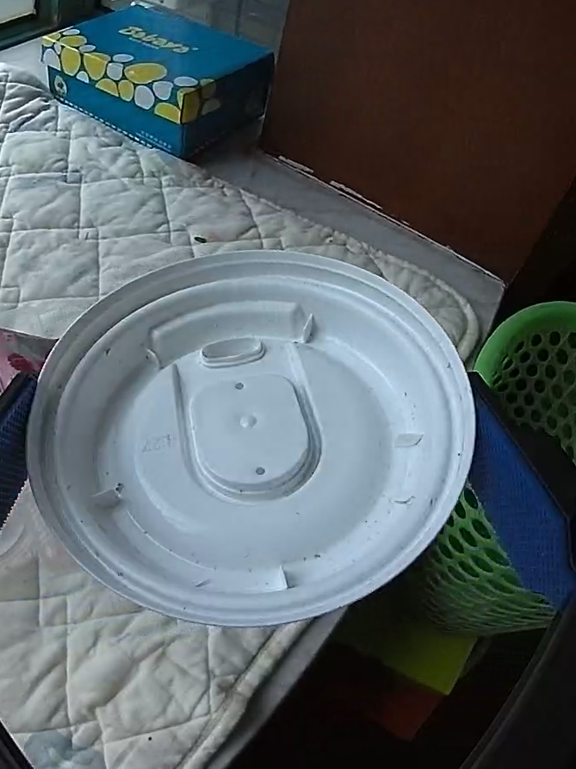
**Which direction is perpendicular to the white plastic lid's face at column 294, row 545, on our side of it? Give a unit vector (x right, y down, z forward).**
[0.00, -0.41, -0.91]

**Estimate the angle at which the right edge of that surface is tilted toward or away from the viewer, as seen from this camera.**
1 degree away

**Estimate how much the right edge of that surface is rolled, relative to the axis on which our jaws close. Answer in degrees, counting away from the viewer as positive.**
-5

